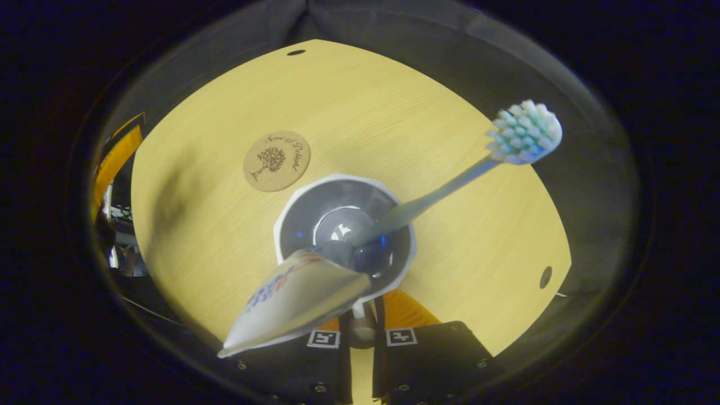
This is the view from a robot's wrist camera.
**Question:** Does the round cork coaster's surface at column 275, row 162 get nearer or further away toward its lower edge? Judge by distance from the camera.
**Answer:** Nearer.

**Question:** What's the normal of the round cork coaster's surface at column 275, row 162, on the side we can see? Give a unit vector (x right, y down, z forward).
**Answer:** x=-0.02, y=-0.30, z=-0.96

